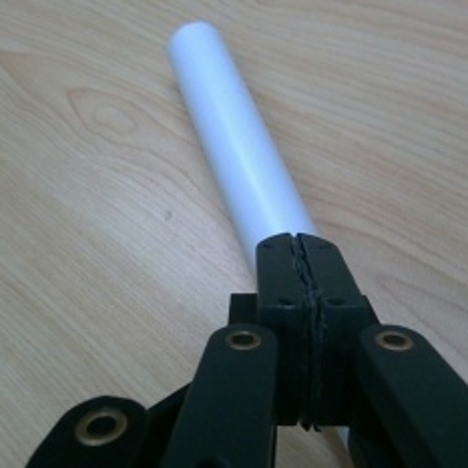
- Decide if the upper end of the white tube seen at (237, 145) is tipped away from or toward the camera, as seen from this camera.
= away
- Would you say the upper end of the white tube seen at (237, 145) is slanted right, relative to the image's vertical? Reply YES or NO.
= NO
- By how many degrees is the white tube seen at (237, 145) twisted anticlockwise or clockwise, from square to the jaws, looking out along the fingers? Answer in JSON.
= {"direction": "anticlockwise", "degrees": 27}
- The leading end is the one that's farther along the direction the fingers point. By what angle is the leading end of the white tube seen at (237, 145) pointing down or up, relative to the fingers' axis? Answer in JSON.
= {"direction": "up", "degrees": 46}
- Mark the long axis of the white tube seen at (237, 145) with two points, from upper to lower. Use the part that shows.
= (184, 25) and (285, 252)
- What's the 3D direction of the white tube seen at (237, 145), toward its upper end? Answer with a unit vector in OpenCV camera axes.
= x=-0.33, y=-0.83, z=0.45
